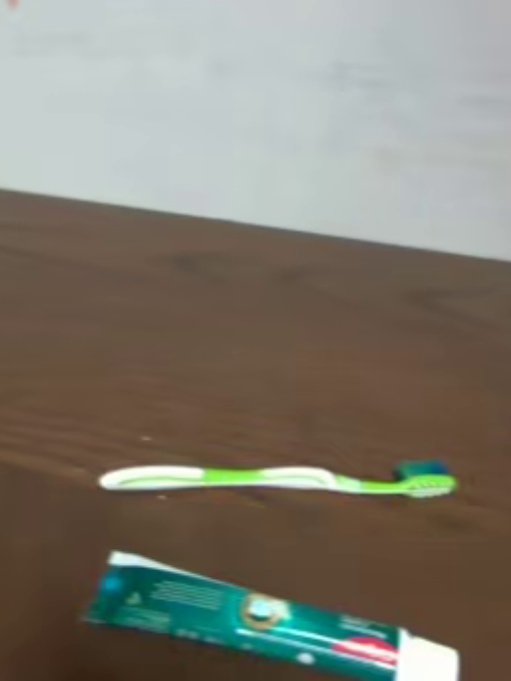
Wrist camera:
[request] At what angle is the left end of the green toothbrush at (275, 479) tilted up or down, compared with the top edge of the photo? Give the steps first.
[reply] Ends: left (100, 475); right (456, 483)
Result: up by 1°
